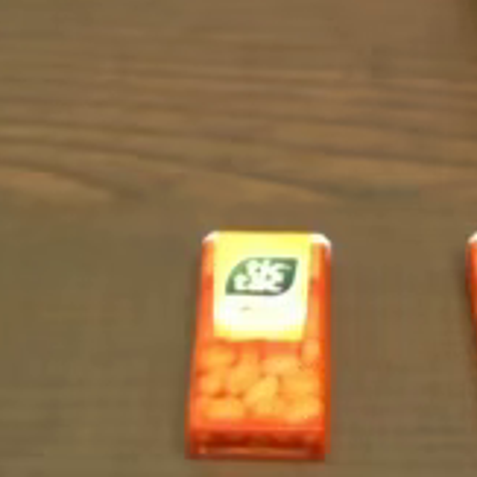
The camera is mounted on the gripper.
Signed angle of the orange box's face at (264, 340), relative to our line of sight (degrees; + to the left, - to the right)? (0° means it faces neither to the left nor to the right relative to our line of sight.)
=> 1
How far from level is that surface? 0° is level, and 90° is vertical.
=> 3°
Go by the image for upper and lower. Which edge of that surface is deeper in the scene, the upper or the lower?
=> Upper
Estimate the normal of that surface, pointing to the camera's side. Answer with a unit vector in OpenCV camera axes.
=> (-0.03, -0.62, -0.78)
